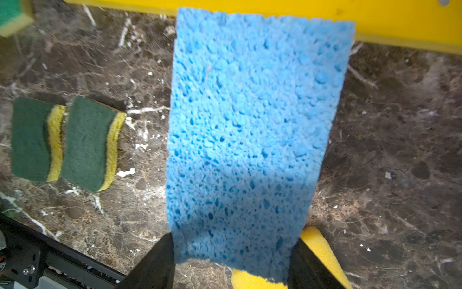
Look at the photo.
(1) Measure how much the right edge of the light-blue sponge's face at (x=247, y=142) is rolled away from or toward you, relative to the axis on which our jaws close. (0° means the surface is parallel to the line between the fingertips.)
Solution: 9 degrees toward me.
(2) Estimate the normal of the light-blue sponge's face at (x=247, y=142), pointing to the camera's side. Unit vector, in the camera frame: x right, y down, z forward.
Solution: [-0.13, 0.13, -0.98]
